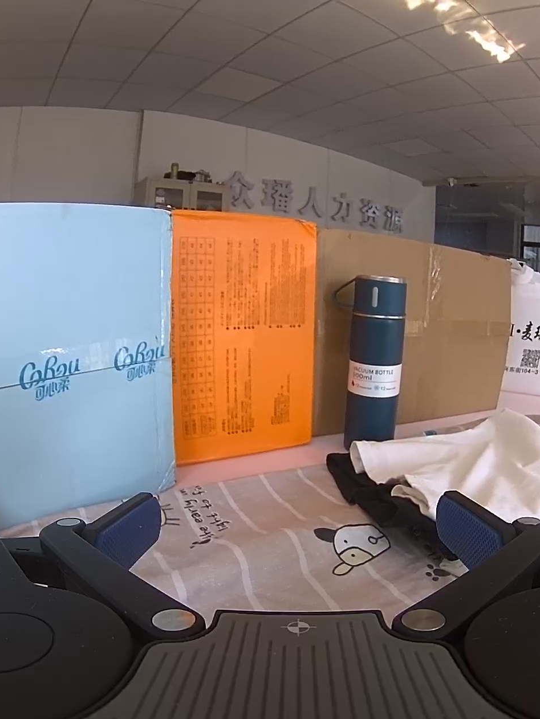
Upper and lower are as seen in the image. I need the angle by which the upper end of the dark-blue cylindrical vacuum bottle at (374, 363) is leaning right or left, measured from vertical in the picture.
right by 5°
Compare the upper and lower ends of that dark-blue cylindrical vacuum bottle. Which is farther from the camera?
lower
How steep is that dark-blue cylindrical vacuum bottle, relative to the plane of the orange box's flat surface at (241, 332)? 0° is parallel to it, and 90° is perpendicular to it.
2°
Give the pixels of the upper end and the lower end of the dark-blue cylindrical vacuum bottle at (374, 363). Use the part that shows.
(380, 276) and (366, 450)
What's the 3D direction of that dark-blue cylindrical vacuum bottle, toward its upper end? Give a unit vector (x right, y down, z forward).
[0.02, -0.98, -0.20]
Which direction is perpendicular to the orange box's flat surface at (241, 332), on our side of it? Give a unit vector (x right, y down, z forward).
[0.43, 0.16, -0.89]
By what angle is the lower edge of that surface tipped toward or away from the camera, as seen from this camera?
away by 6°
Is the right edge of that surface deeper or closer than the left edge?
deeper
